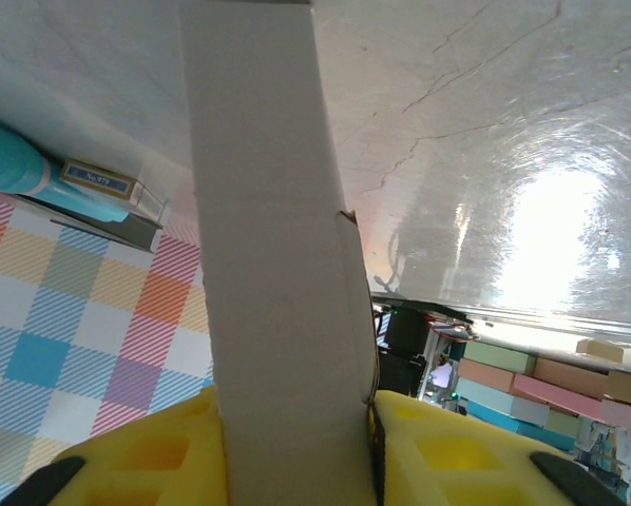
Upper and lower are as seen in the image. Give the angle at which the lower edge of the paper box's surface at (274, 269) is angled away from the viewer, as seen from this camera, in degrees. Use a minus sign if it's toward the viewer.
-3
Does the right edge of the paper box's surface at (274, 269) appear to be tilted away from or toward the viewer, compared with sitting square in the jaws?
Away
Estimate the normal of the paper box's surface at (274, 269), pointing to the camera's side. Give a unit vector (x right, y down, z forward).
[0.18, -0.09, -0.98]
